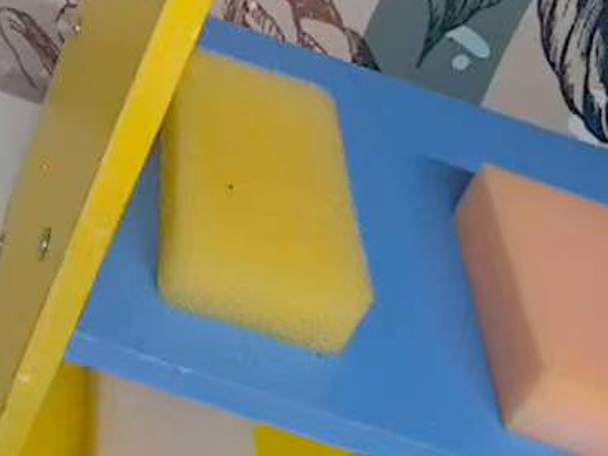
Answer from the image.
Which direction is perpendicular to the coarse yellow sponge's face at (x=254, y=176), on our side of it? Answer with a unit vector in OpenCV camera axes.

(0.39, -0.68, -0.62)

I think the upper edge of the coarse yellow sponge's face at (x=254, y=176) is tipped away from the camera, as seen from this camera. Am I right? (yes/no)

yes

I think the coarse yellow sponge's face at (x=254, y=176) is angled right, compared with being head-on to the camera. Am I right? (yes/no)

yes

